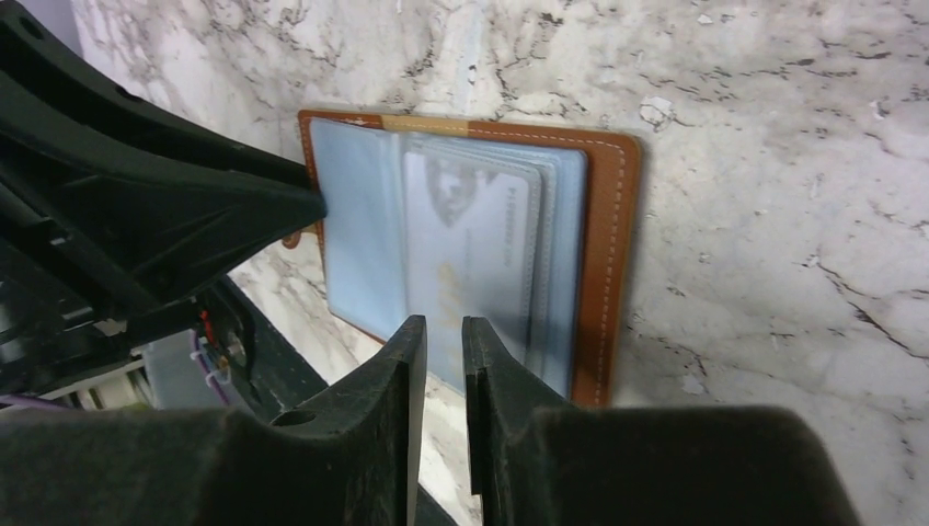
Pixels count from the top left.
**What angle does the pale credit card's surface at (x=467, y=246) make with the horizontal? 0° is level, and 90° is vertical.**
3°

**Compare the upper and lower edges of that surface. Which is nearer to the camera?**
Upper

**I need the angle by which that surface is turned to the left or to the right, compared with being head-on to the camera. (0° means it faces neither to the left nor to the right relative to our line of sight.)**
Left by 44°

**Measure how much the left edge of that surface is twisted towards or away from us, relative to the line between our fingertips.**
Away by 43°

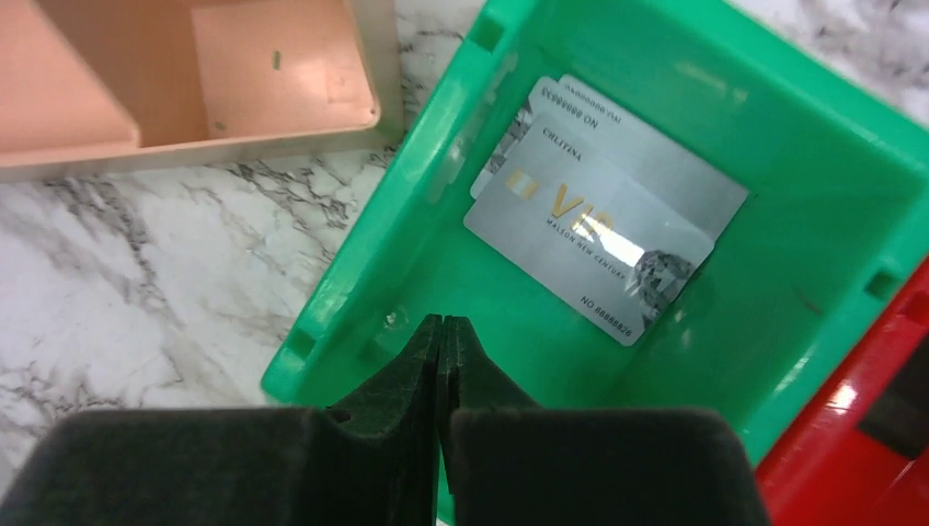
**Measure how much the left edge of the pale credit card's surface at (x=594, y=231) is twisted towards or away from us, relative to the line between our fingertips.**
Away by 5°

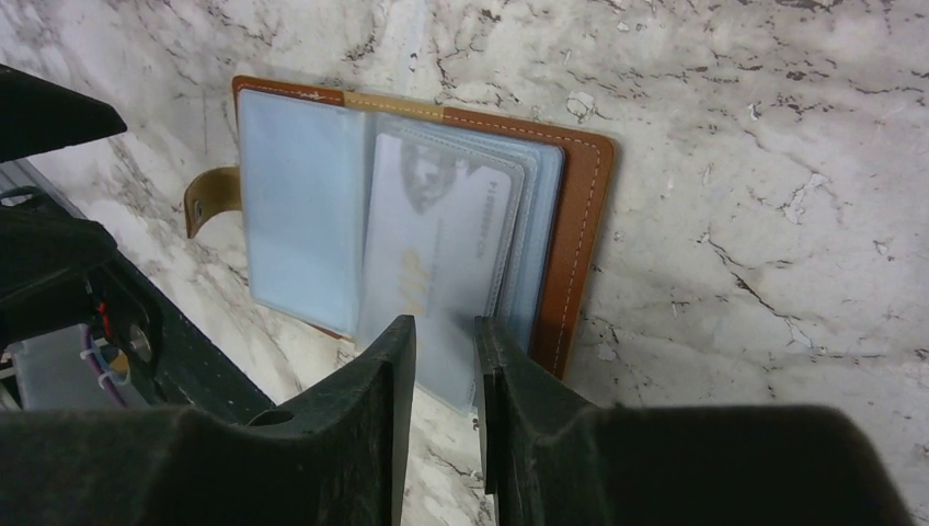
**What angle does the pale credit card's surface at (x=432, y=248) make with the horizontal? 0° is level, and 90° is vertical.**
1°

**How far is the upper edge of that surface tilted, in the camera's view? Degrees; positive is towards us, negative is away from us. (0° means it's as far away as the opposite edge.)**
16

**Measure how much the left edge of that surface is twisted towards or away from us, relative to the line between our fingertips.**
Away by 34°

